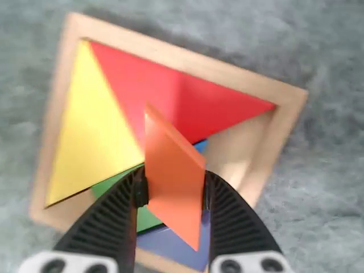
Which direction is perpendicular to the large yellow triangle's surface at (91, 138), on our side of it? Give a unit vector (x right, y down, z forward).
(-0.23, 0.19, -0.96)
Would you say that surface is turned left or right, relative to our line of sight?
left
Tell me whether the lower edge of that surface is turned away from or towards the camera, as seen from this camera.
away
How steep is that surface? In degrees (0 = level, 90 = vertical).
3 degrees
